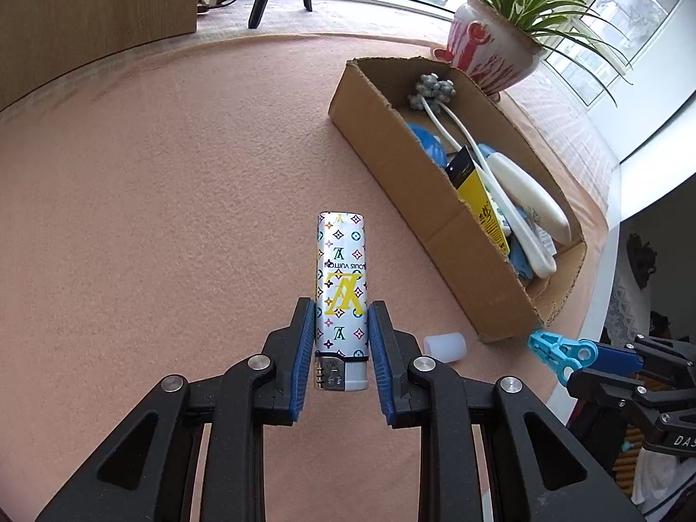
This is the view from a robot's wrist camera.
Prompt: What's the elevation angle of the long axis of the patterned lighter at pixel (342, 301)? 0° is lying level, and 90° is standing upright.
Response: 2 degrees

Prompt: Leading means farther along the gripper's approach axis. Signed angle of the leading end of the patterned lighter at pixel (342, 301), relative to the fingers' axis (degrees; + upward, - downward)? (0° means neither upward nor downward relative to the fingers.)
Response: 50

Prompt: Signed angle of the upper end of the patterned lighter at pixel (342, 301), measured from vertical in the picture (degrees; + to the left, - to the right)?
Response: 1

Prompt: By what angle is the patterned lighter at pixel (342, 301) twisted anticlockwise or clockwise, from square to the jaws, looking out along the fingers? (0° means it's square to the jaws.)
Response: 2 degrees anticlockwise

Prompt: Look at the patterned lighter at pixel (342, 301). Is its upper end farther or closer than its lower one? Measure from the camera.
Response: farther

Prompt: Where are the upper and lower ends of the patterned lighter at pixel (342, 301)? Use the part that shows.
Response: (339, 211) and (344, 390)

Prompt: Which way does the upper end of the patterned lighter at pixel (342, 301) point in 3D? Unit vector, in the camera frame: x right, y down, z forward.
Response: [-0.03, -0.94, 0.33]

